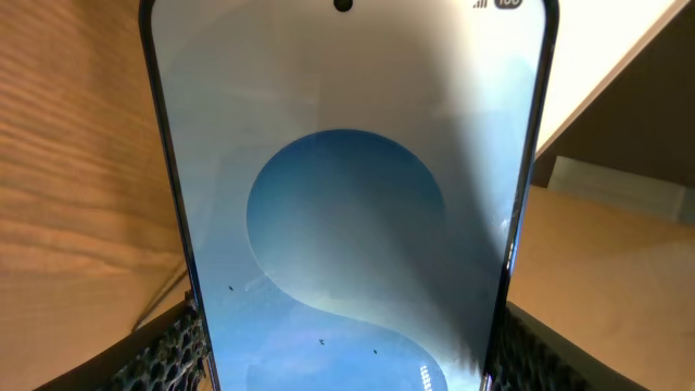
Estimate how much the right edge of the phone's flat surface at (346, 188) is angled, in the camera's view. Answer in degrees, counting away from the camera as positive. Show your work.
Normal (right, down, forward): [-0.04, 0.36, -0.93]
Result: -3
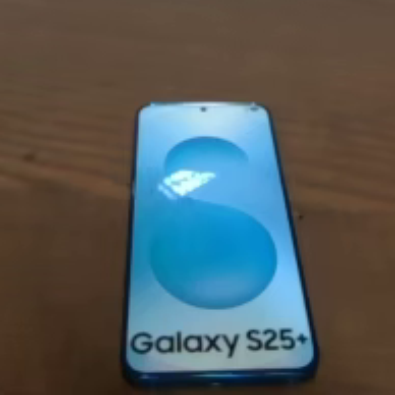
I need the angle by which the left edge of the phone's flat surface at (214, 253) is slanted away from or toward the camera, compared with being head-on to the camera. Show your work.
Normal (right, down, forward): [0.03, -0.68, -0.73]
Result: 4° toward.
